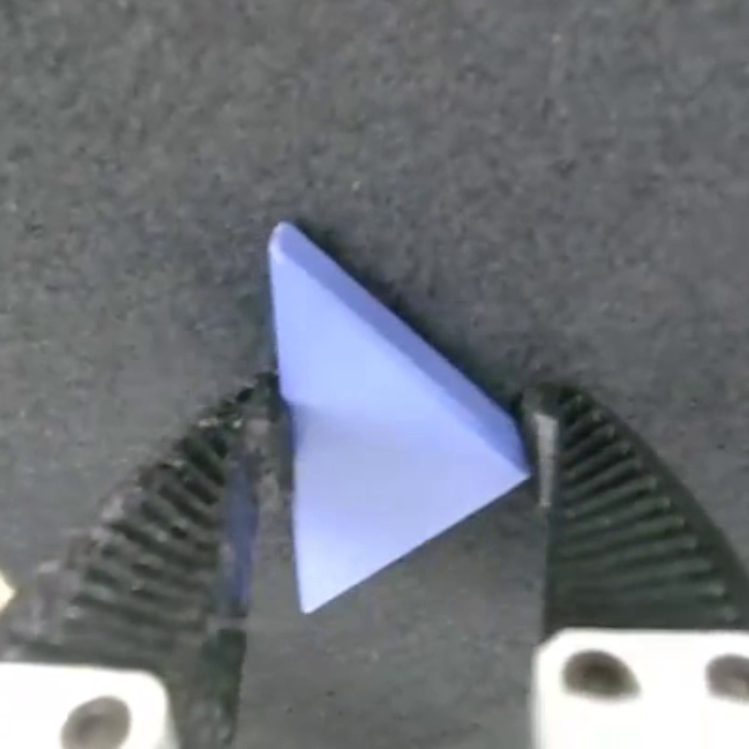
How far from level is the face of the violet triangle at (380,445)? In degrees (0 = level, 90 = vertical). 4°
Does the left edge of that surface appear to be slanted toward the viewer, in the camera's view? No
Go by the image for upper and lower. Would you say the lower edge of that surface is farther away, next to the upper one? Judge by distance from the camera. Yes
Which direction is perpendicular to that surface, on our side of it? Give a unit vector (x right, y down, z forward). (-0.18, 0.61, -0.77)
